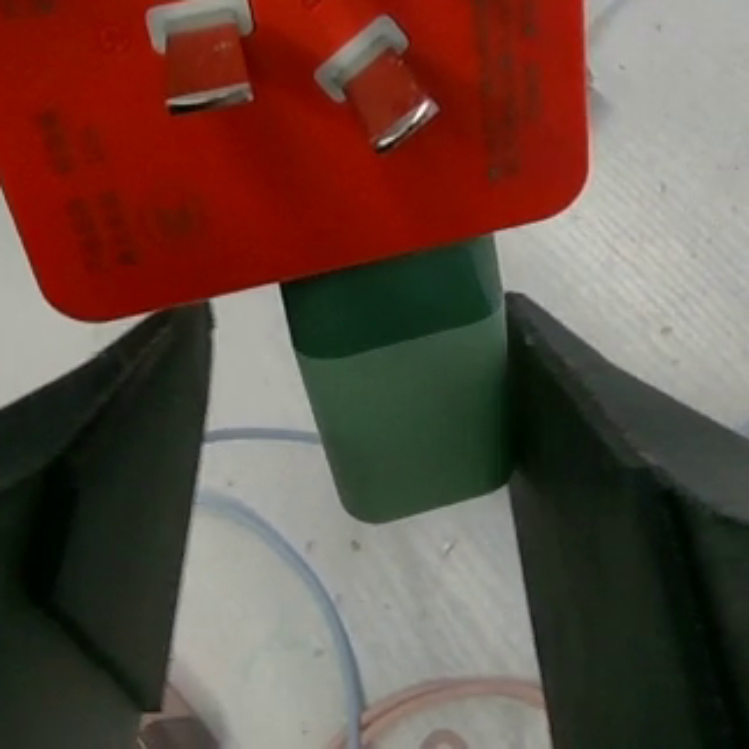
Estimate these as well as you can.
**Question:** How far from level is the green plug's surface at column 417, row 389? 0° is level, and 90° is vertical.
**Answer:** 64°

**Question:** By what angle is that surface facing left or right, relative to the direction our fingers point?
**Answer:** right by 11°

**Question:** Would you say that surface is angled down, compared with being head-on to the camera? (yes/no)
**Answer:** yes

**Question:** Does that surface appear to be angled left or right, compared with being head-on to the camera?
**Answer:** right

